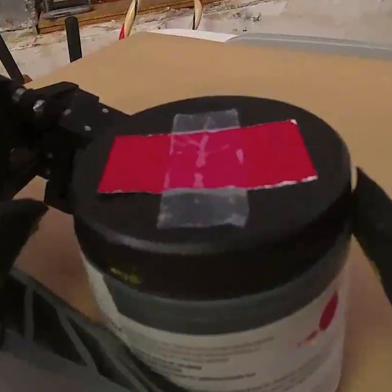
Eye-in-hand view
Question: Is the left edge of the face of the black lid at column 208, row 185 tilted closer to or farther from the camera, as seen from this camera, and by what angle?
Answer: 7° farther

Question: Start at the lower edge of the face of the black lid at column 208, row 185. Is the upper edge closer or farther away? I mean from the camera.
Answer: farther away

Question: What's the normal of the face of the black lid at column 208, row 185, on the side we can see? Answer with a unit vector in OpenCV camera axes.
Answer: x=-0.09, y=-0.75, z=-0.66

